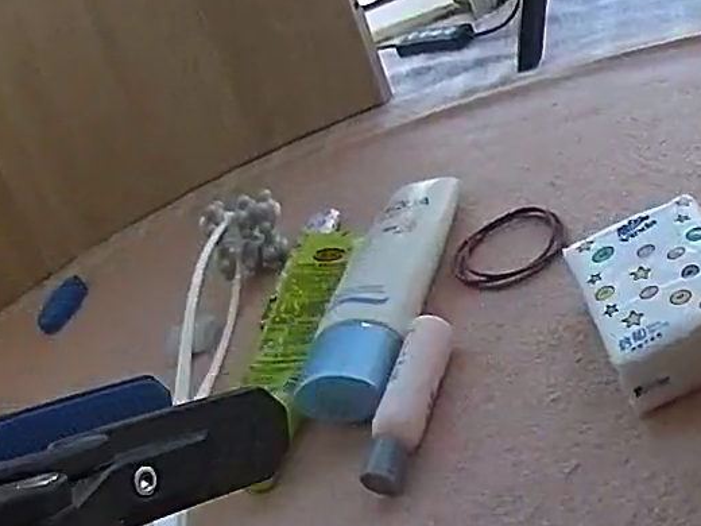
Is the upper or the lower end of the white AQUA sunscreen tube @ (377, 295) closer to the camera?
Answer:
The lower end.
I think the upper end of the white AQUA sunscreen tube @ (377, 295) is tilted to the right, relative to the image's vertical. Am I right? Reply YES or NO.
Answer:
YES
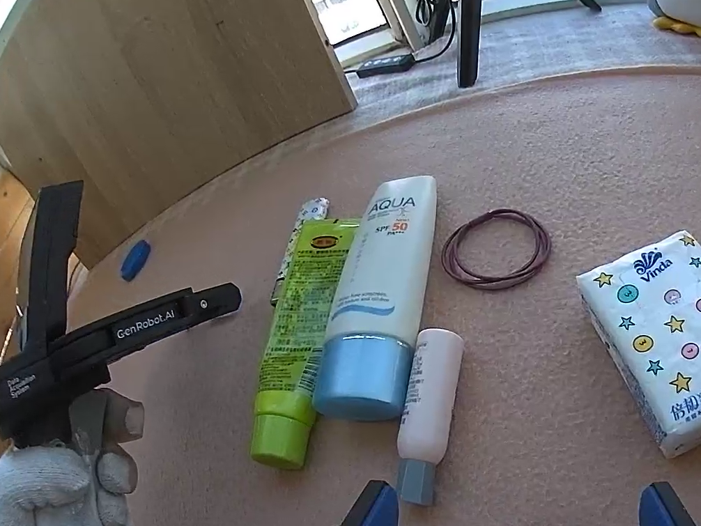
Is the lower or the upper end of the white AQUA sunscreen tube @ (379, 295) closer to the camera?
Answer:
The lower end.
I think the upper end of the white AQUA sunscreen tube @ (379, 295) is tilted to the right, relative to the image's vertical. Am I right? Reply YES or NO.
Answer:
YES
